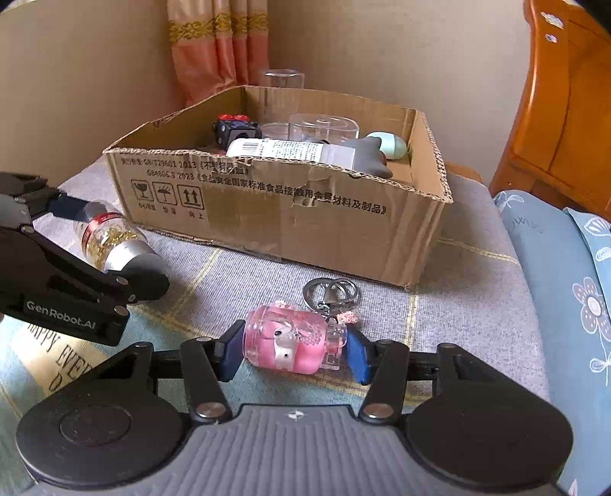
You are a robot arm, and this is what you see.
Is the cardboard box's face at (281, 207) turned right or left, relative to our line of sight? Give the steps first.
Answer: Normal (right, down, forward): (-0.26, 0.64, -0.72)
Result: Left
